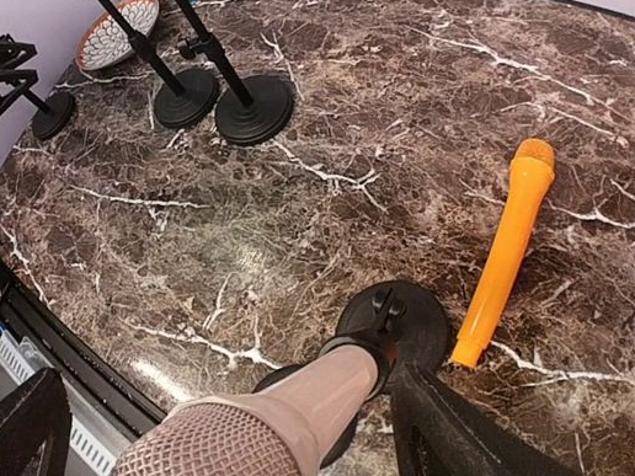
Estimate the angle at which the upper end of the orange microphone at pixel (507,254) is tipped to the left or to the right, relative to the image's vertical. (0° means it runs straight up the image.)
Right by 20°.
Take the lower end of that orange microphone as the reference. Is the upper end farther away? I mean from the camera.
Yes.
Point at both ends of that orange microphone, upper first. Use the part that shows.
(540,140) and (460,364)
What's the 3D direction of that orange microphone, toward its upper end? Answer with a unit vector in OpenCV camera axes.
(0.44, -0.89, 0.12)
